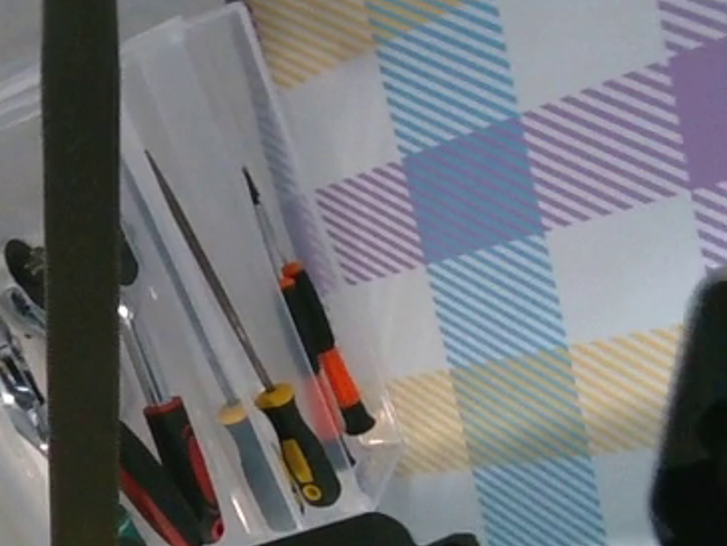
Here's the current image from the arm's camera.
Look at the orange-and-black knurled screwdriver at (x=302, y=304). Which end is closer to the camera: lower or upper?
upper
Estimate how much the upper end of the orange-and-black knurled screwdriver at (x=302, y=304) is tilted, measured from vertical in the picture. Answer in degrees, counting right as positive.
-26
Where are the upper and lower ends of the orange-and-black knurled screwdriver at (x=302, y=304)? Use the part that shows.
(x=239, y=172) and (x=365, y=433)
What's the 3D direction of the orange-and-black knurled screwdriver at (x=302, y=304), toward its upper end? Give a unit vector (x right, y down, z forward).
x=-0.41, y=-0.88, z=-0.25
